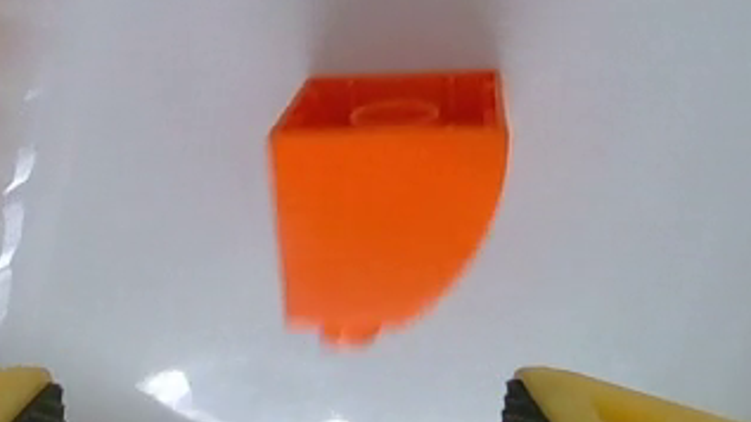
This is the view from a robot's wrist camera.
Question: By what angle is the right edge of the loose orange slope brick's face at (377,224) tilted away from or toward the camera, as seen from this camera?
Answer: toward by 6°

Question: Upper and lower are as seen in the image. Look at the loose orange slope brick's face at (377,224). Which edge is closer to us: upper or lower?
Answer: upper

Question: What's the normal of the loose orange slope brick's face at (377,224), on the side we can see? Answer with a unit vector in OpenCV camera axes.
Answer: x=-0.09, y=0.39, z=-0.92

